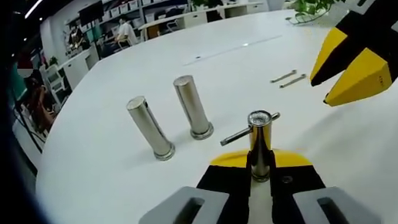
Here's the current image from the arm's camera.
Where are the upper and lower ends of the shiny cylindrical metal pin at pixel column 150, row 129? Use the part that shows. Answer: column 133, row 98 and column 169, row 158
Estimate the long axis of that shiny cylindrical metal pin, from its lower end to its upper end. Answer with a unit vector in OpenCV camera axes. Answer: [-0.27, -0.77, -0.58]
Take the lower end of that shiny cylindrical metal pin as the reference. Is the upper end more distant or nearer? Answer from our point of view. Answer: nearer
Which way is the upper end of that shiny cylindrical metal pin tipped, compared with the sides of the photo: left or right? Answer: left
